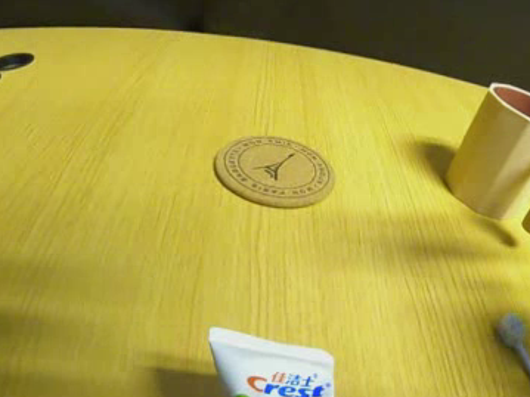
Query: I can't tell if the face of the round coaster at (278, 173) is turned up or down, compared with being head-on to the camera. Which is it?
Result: Up
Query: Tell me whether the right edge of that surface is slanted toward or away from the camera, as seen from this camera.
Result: Away from the camera
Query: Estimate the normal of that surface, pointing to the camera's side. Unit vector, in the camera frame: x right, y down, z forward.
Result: x=0.17, y=-0.74, z=-0.65
